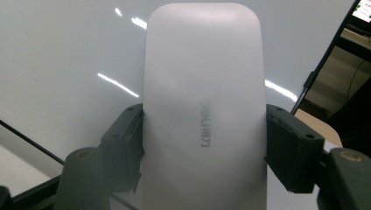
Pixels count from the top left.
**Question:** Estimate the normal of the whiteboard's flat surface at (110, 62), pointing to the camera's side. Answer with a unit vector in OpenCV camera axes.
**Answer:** [-0.09, -0.04, -1.00]

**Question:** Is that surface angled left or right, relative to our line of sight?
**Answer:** left

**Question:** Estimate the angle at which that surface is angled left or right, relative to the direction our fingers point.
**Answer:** 6° left

